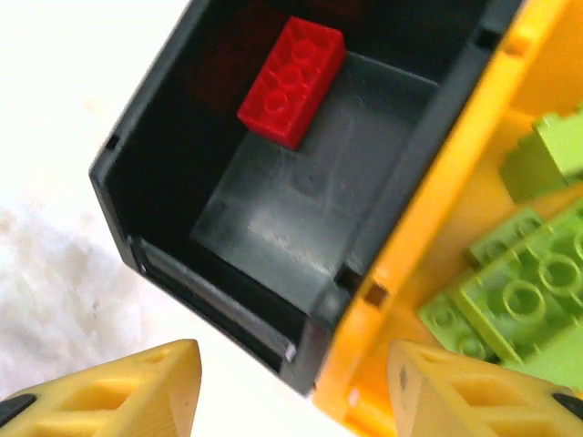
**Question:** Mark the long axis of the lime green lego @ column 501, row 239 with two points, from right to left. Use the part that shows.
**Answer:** column 537, row 213 and column 469, row 262

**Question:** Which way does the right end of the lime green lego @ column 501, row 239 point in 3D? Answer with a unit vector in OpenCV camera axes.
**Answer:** x=0.80, y=-0.60, z=-0.07

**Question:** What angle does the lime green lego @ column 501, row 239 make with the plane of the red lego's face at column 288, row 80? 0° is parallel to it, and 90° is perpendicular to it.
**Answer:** 0°

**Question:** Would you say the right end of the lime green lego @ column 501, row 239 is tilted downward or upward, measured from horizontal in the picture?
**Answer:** upward

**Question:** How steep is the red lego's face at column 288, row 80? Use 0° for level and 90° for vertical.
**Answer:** 6°

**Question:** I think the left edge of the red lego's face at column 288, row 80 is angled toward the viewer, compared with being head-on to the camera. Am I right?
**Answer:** no

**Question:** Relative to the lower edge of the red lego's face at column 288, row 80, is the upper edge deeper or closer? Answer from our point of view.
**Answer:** deeper

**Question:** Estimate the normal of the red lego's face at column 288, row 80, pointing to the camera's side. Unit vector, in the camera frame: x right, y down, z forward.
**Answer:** x=-0.19, y=-0.13, z=-0.97

